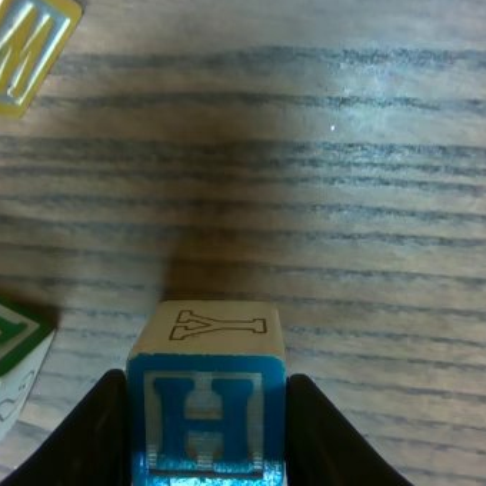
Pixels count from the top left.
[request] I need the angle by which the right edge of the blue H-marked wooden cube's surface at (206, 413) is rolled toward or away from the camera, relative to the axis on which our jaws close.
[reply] 1 degree toward
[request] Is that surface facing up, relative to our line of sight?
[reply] no
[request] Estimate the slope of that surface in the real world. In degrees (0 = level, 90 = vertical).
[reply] 7 degrees
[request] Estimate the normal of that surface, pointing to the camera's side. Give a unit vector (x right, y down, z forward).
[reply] (0.02, 0.08, -1.00)
